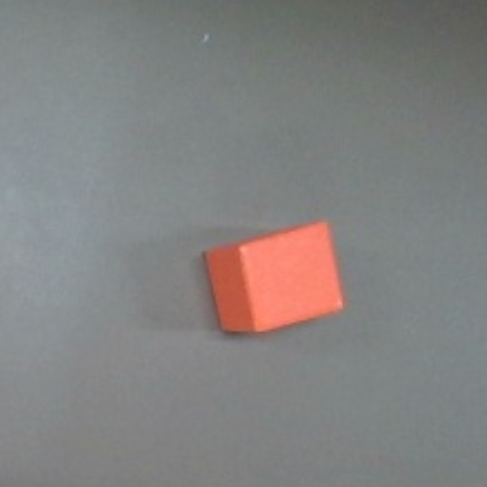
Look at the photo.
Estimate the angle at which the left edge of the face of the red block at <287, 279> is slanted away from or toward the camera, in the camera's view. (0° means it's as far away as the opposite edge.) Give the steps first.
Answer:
Normal (right, down, forward): x=0.39, y=-0.07, z=-0.92
Result: 26° toward the camera.
